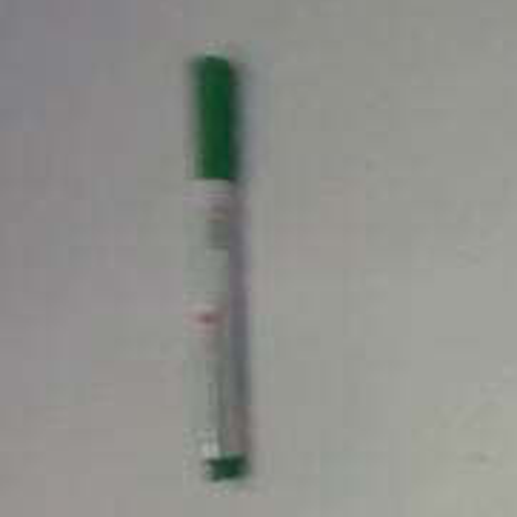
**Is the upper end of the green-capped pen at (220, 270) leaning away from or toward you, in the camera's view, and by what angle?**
8° away from me.

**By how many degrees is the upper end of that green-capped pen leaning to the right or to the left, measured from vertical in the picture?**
1° to the left.

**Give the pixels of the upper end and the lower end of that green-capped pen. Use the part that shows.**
(215, 57) and (226, 479)

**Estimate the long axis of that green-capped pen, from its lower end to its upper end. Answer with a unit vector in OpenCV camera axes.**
[-0.01, -0.99, 0.14]

